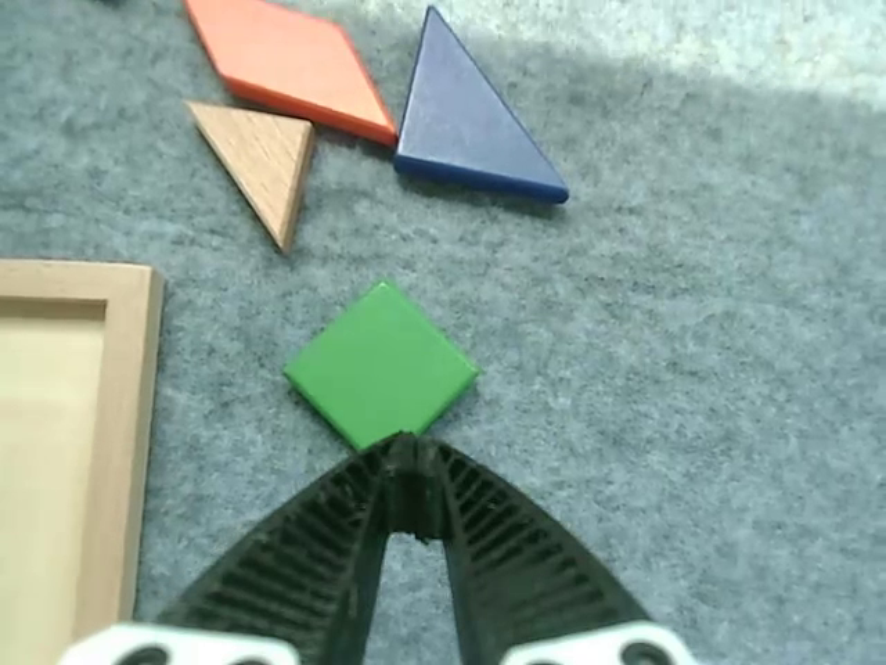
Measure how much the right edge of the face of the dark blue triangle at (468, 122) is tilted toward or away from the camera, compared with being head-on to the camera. 5° away from the camera
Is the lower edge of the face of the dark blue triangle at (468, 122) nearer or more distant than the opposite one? Nearer
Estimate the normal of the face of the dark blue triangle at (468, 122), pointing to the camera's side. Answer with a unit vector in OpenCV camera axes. x=0.04, y=-0.14, z=-0.99
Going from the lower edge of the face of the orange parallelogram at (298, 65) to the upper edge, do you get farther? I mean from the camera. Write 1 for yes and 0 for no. 1
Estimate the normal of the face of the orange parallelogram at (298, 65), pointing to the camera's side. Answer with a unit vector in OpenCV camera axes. x=0.05, y=-0.22, z=-0.97
